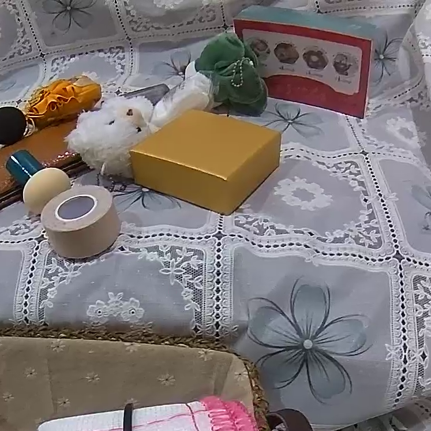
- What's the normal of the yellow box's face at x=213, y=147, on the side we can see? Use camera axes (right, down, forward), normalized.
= x=-0.01, y=-0.76, z=-0.65
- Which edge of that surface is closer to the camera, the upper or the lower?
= lower
